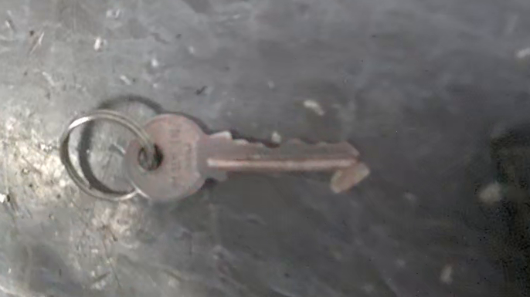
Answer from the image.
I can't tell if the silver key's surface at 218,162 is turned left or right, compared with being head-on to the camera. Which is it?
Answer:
left
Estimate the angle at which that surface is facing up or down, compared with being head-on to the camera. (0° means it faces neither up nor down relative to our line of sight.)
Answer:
12° down
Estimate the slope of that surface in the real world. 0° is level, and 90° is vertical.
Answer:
1°
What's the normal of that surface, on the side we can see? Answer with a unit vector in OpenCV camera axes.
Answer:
(-0.09, 0.19, -0.98)
